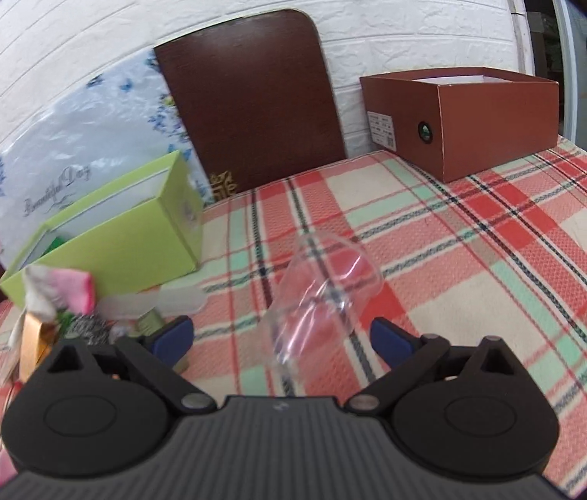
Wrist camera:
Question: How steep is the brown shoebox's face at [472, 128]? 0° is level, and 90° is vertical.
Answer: 89°

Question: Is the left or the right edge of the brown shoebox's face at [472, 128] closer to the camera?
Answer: Left

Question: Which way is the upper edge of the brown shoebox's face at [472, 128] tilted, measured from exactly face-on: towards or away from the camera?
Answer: Towards

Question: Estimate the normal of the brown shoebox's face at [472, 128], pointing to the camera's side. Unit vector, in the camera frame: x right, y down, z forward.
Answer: [0.22, 0.58, -0.78]

